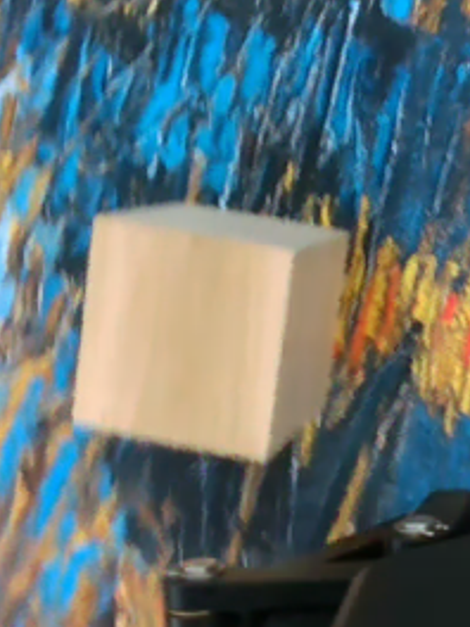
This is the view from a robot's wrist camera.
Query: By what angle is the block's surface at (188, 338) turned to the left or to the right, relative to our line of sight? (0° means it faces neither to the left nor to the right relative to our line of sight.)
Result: left by 22°
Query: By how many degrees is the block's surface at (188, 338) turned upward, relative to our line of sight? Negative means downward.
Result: -9
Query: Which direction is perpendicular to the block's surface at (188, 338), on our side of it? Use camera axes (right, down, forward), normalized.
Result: [-0.33, 0.13, -0.94]
